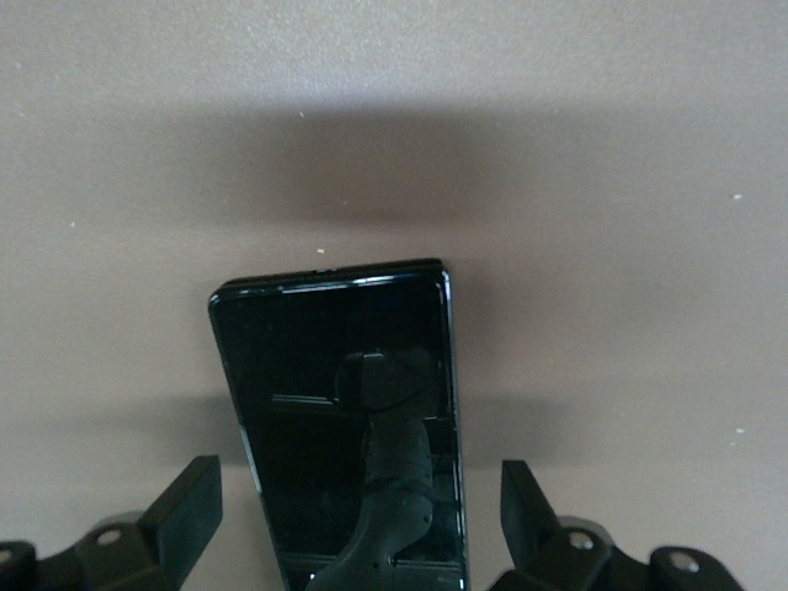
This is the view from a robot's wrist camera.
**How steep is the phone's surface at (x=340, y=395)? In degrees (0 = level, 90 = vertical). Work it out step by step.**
Normal (right, down, forward): x=-0.05, y=0.34, z=-0.94
Up: x=0.00, y=0.38, z=-0.93
Result: 4°

